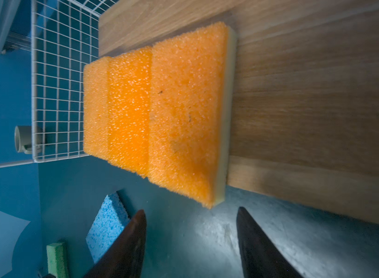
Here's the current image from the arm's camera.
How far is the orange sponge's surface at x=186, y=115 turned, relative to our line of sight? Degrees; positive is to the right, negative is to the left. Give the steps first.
Normal (right, down, forward): [-0.58, 0.10, -0.81]
Result: -36
